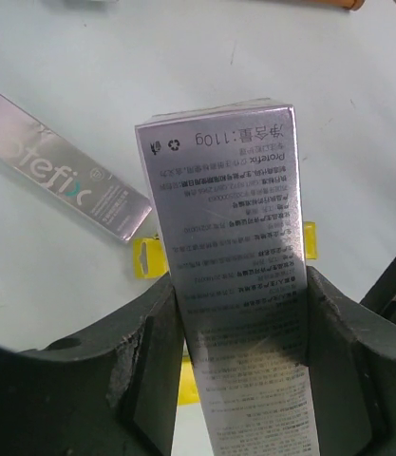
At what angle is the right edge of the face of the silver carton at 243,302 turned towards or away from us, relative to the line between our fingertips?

Away by 5 degrees

